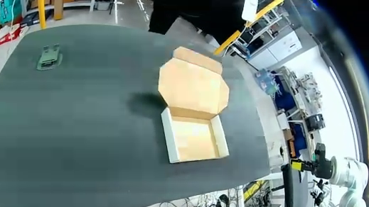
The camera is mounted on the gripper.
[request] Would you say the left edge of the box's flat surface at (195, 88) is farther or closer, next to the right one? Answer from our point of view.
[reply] Closer.
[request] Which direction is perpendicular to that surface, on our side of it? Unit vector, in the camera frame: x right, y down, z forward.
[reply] x=0.58, y=0.05, z=-0.82
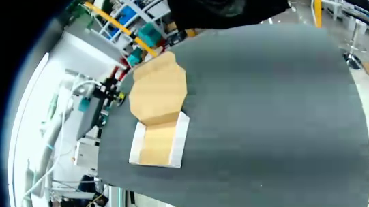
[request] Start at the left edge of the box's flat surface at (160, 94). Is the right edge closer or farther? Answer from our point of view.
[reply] Closer.
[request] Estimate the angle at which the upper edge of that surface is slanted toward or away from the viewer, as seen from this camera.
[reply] 0 degrees.
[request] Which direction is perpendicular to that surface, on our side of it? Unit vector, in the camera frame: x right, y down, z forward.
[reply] x=-0.58, y=0.04, z=-0.81
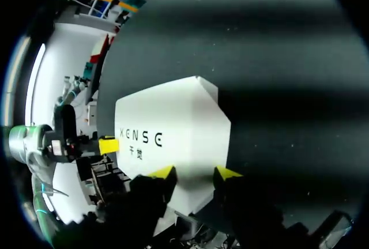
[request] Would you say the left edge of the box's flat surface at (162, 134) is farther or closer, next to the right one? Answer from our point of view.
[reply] Farther.
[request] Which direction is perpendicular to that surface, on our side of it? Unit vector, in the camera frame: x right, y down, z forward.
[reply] x=-0.64, y=-0.03, z=-0.77
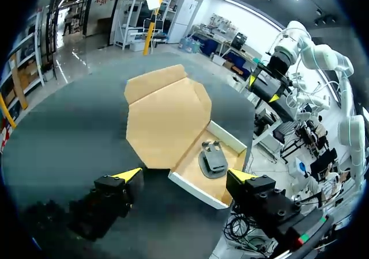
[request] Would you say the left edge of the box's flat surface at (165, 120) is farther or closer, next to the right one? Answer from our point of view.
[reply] Closer.
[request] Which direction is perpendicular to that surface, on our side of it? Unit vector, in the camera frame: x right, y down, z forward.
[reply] x=0.72, y=-0.16, z=-0.67
